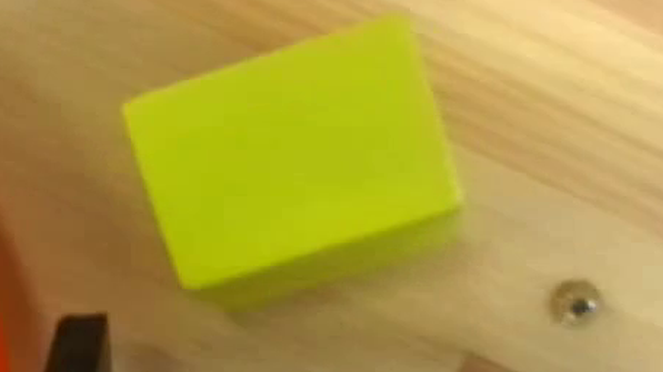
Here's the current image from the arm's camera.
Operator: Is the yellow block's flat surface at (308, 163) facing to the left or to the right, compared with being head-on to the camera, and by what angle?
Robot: 2 degrees left.
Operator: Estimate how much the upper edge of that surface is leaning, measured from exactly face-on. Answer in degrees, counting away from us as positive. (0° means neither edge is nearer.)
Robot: -2
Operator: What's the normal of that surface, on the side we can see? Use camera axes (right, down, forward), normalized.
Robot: x=-0.01, y=0.05, z=-1.00
